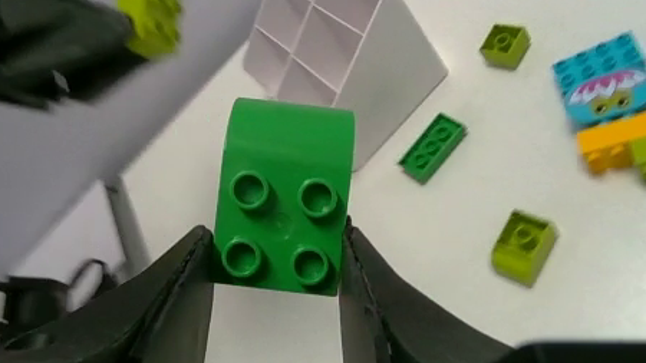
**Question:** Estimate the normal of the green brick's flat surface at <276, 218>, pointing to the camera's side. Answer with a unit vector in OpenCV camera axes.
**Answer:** (0.02, -0.02, -1.00)

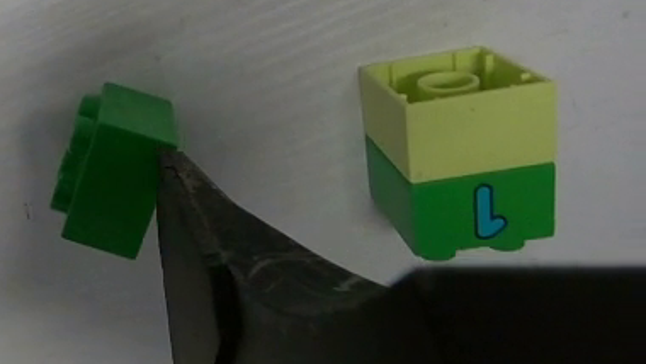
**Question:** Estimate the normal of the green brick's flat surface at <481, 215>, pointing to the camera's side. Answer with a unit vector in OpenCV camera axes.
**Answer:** (0.25, 0.43, -0.87)

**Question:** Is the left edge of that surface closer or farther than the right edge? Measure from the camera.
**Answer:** Closer

